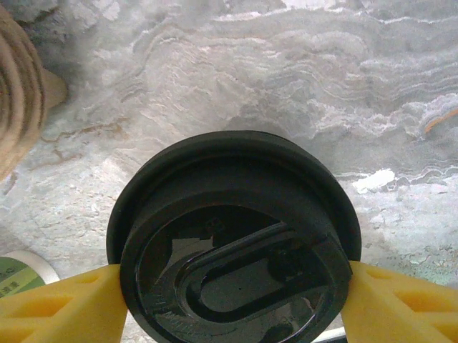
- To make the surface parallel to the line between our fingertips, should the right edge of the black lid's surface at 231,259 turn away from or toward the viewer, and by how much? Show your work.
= Normal (right, down, forward): (-0.10, 0.32, -0.94)
Line between the fingertips: (1.00, -0.02, -0.01)
Result: turn it away from the viewer by 6°
